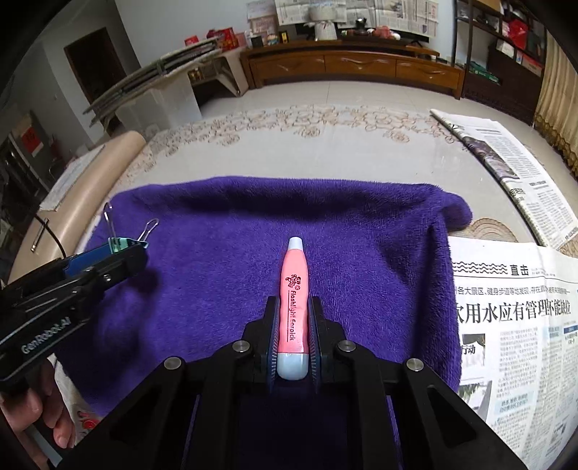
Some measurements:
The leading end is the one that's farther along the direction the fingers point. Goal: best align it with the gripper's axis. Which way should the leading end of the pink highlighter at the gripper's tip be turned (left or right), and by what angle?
Turn it left by 1°.
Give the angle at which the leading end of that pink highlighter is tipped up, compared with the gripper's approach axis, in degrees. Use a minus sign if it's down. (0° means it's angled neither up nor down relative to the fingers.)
36
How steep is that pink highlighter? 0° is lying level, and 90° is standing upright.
6°.
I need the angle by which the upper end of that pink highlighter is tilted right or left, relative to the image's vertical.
Right by 1°.
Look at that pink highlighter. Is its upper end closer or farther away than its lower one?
Farther away.
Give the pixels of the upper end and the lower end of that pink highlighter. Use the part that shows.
(295,237) and (292,380)
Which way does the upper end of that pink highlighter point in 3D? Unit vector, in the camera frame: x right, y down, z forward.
(0.03, -0.74, 0.67)
